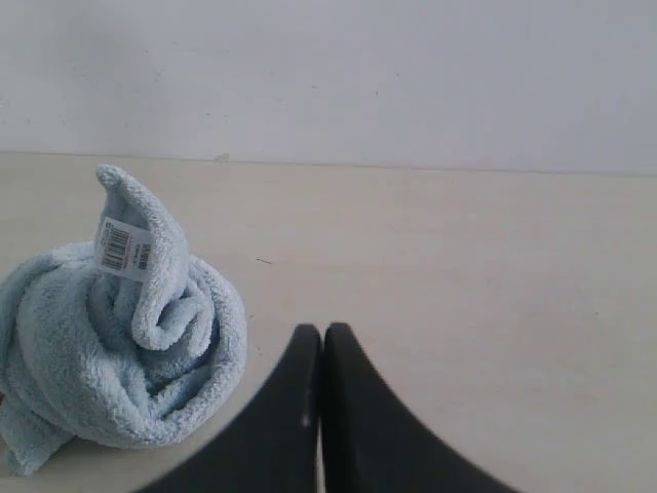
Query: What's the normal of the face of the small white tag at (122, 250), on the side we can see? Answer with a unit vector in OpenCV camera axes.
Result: (-0.19, 0.20, -0.96)
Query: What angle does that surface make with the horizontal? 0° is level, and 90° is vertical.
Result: 70°
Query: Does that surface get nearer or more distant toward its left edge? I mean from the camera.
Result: more distant
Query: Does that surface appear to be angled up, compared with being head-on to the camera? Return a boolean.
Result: false
